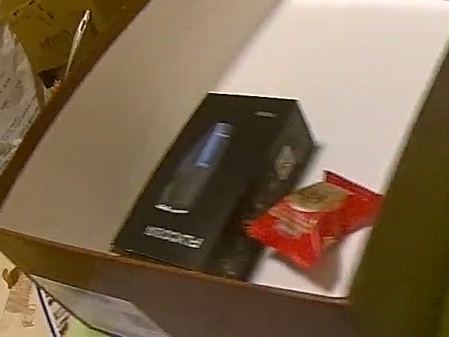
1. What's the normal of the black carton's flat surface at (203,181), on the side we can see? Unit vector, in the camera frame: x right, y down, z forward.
x=-0.39, y=-0.64, z=-0.66
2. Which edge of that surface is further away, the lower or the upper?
upper
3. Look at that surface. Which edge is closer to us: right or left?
right
